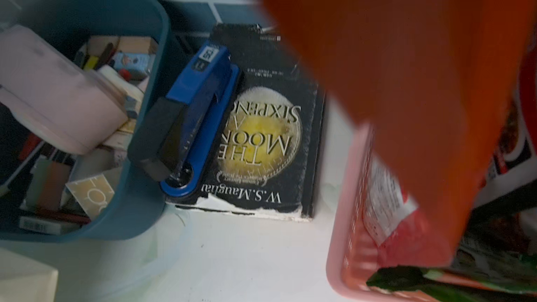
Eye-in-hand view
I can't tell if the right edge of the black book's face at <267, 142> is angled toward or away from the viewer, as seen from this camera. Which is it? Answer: toward
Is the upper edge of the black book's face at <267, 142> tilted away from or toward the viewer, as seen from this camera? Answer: away
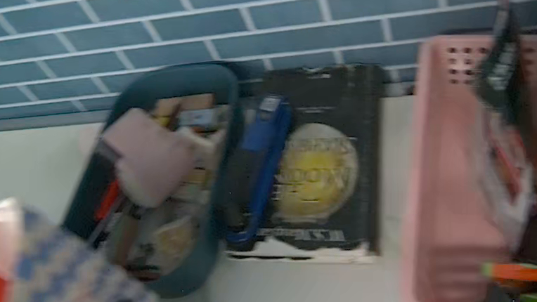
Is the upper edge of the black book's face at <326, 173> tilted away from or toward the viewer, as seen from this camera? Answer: away
